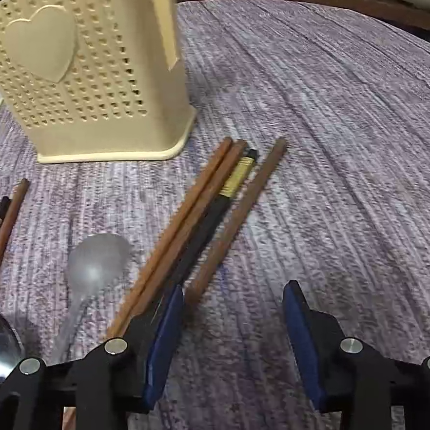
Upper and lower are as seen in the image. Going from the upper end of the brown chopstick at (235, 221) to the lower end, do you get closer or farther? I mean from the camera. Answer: closer
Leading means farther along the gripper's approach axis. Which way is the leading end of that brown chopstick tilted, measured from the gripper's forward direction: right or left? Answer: right
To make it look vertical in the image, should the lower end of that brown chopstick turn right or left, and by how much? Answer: turn it right by 30°
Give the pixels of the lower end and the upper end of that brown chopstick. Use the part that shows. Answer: (187, 304) and (284, 139)
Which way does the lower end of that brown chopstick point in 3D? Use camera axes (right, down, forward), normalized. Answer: x=-0.48, y=0.74, z=-0.47
